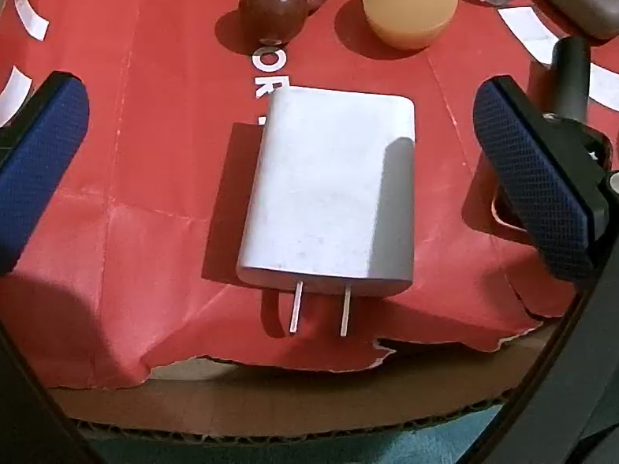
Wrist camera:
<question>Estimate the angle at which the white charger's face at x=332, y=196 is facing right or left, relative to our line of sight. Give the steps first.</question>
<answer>Normal (right, down, forward): [0.07, -0.30, -0.95]
Result: right by 6 deg</answer>
